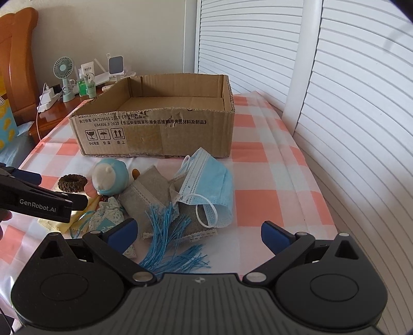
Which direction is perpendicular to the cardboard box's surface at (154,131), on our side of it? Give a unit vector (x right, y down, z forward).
x=-0.03, y=0.66, z=-0.75
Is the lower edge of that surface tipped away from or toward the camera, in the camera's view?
Away.
